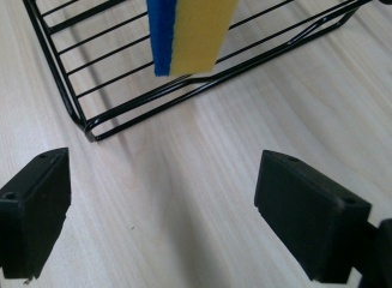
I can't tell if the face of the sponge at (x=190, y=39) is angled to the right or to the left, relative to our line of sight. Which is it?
right
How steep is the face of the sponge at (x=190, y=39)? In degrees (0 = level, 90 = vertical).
89 deg
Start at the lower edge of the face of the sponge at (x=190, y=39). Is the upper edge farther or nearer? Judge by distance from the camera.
nearer
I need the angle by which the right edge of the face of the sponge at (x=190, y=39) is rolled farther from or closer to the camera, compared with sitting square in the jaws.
4 deg farther
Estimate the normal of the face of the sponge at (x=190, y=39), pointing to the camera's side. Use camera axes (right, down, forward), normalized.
x=0.13, y=0.96, z=-0.26
